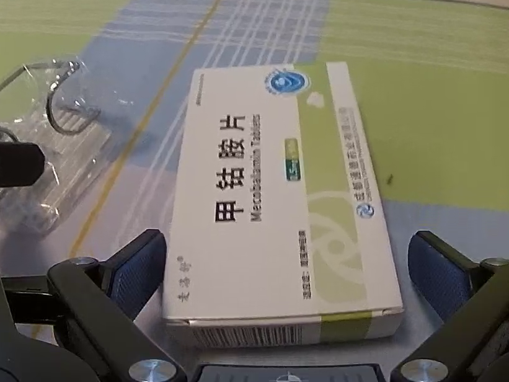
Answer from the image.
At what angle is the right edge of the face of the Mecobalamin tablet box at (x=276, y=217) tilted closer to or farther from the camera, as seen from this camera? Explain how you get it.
Normal (right, down, forward): (-0.06, -0.62, -0.79)
Result: 2° closer.
